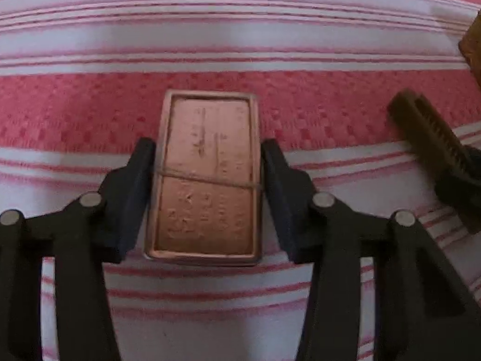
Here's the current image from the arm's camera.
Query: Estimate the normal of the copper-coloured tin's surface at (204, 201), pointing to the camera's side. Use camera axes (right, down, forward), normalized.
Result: x=0.15, y=-0.28, z=-0.95
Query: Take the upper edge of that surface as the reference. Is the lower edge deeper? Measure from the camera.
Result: no
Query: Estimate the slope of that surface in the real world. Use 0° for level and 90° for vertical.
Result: 2 deg
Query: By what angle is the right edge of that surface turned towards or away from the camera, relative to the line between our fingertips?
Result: away from the camera by 2 deg
